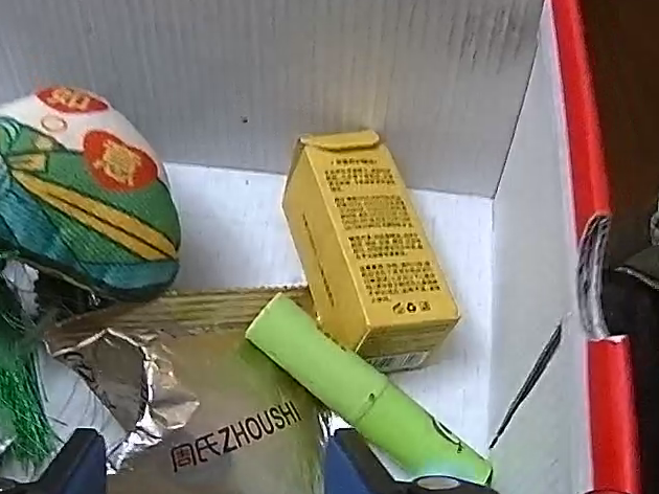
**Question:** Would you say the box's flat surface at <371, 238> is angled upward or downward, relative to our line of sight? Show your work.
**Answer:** Normal (right, down, forward): [0.24, -0.59, -0.77]
Result: Upward

